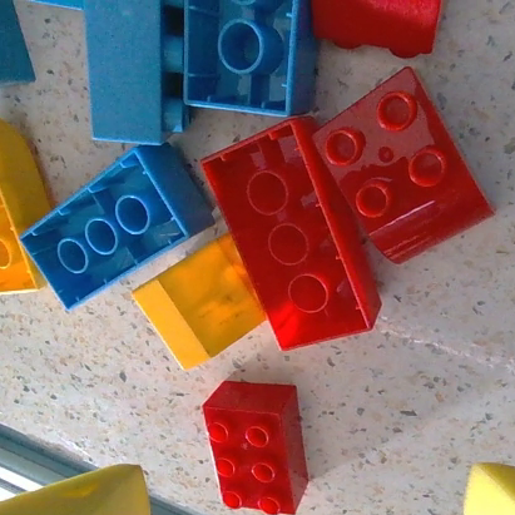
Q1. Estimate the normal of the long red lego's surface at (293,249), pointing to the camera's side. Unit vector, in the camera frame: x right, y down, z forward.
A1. (-0.36, 0.26, -0.90)

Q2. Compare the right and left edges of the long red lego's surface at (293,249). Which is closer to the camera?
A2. right

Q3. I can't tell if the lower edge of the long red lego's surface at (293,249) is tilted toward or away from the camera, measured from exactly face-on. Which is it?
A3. away

